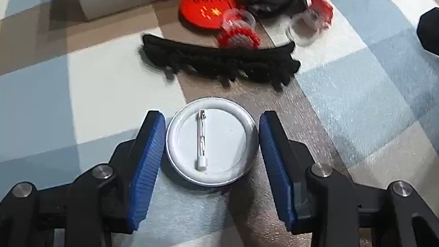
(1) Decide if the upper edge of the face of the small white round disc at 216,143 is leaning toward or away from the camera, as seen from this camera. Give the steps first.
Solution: Normal (right, down, forward): x=0.01, y=-0.27, z=-0.96
Result: away from the camera
